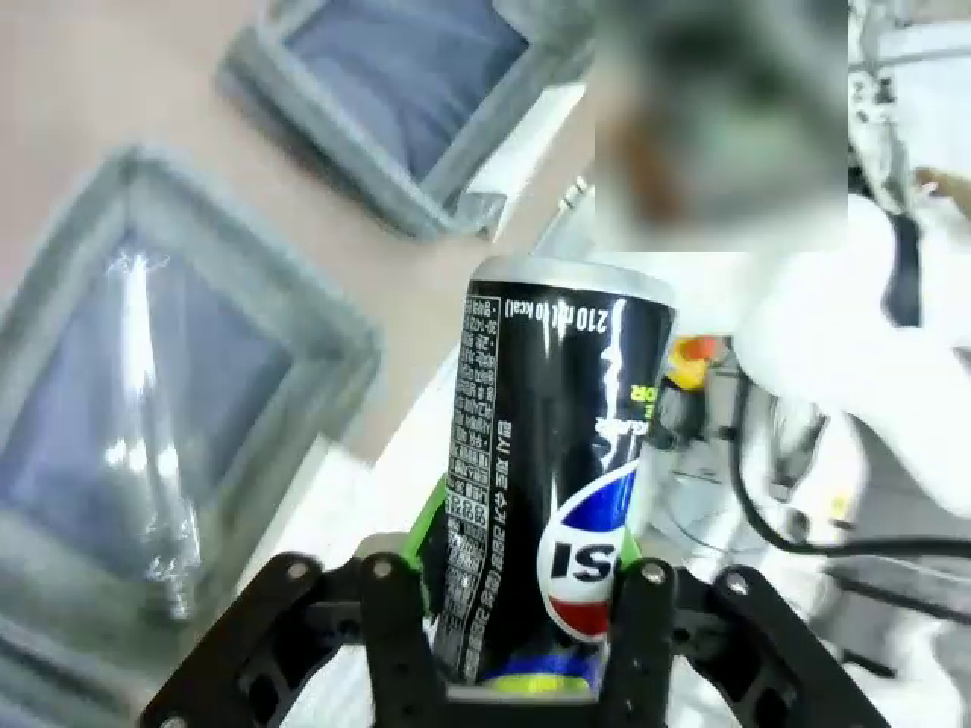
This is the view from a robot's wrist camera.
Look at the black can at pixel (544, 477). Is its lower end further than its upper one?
yes

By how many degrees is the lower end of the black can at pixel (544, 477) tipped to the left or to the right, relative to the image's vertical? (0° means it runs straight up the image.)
9° left

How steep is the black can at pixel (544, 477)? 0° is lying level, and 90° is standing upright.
6°

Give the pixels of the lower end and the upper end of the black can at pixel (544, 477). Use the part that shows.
(507, 691) and (575, 262)

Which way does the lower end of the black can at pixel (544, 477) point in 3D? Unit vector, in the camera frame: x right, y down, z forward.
[-0.12, 0.99, 0.11]

